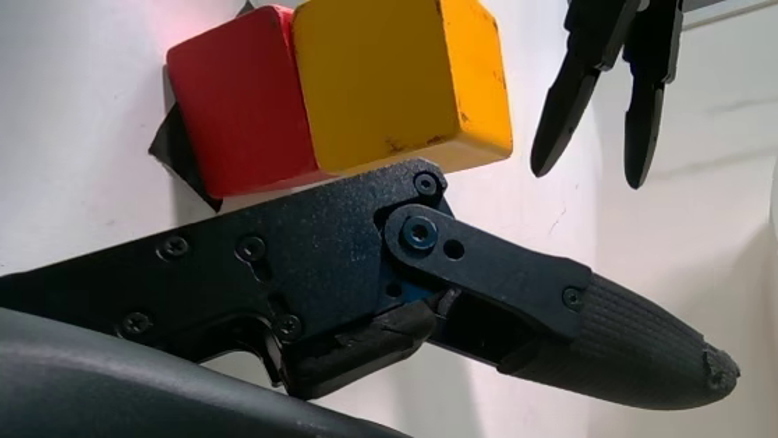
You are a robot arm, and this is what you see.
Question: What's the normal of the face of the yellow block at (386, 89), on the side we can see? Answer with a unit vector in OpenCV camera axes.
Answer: [-0.49, 0.01, -0.87]

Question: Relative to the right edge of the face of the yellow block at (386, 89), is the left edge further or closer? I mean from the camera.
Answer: further

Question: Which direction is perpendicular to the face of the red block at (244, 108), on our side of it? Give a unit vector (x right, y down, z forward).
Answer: [-0.46, 0.16, -0.88]

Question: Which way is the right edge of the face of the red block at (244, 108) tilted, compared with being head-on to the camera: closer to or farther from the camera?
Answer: closer

